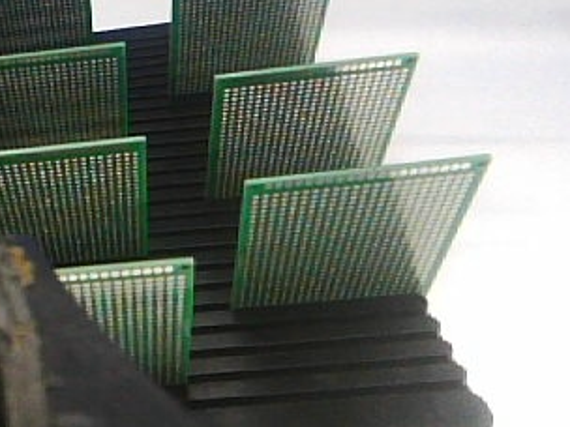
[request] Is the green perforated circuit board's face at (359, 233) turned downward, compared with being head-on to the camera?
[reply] Yes.
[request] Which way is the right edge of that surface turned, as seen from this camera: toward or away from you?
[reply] Away.
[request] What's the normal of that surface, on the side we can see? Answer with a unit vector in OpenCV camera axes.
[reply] x=0.24, y=0.79, z=-0.56
